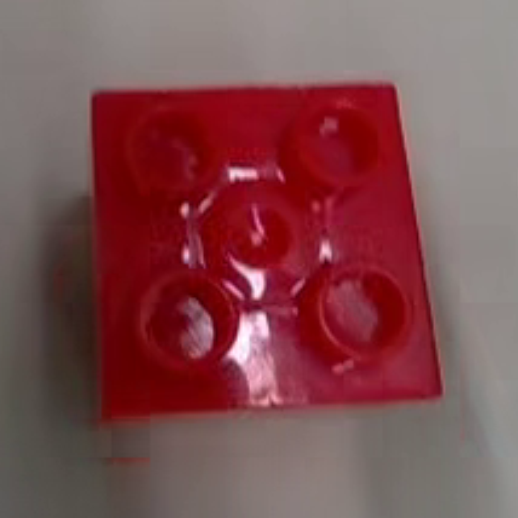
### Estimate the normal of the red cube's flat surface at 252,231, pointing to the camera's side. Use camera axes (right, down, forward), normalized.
x=0.12, y=-0.15, z=-0.98

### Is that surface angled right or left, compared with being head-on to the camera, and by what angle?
Right by 7°.

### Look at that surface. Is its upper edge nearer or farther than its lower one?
Farther.

